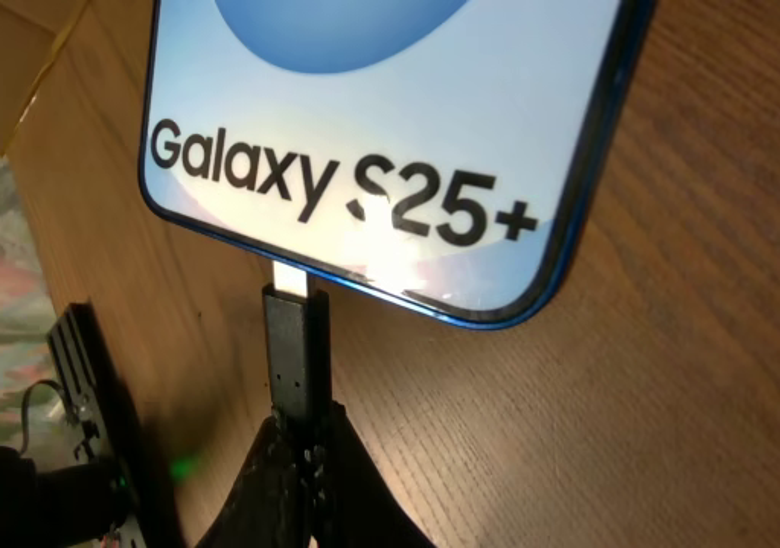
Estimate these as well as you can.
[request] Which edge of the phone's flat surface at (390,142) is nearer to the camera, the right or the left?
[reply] The right edge.
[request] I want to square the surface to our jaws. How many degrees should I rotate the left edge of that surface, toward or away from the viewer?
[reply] Turn it toward the viewer by 30°.
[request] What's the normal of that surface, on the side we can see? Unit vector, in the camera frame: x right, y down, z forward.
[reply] (-0.33, 0.10, -0.94)
